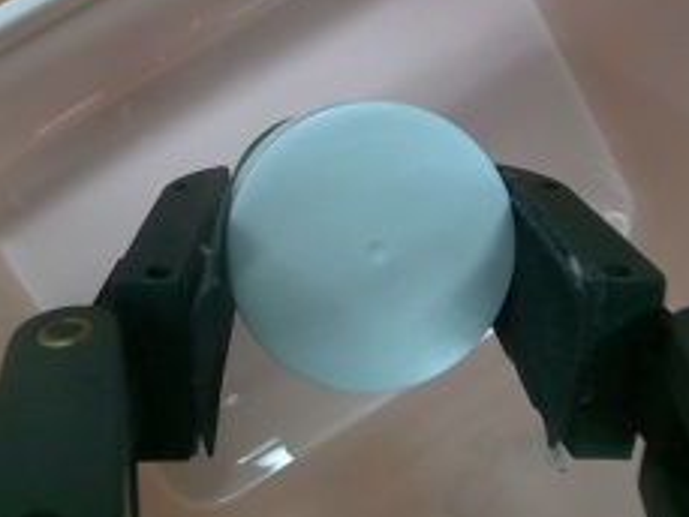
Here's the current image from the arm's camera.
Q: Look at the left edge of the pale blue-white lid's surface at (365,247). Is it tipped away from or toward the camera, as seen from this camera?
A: Toward
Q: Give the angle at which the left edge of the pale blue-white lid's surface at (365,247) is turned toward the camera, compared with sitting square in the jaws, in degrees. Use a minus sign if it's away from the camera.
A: 3
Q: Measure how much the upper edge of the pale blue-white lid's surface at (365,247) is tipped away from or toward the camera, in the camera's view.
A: 7 degrees toward
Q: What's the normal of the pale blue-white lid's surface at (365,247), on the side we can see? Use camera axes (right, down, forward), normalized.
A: [0.11, 0.14, -0.98]
